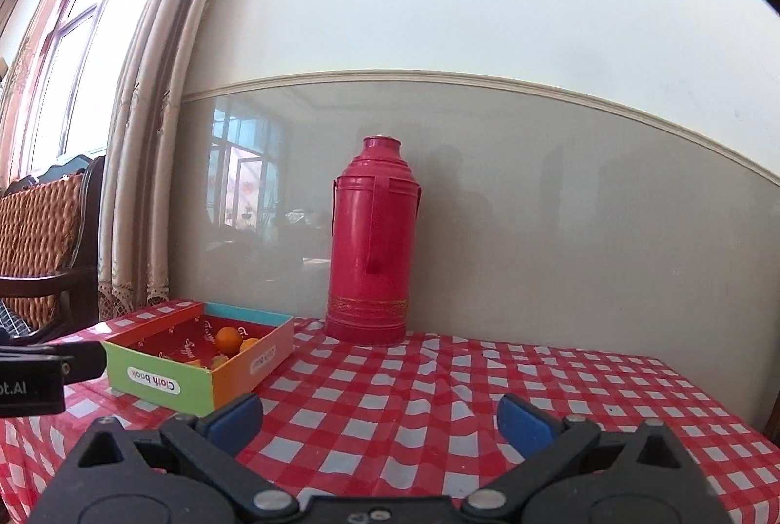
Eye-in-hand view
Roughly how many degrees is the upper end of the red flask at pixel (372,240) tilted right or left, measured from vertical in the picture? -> right by 4 deg
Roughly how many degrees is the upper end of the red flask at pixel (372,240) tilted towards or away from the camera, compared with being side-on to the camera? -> towards by 2 deg
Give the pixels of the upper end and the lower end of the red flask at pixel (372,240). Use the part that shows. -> (381,136) and (365,345)
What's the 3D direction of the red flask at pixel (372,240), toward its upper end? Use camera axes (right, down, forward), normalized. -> x=0.08, y=-0.99, z=-0.09
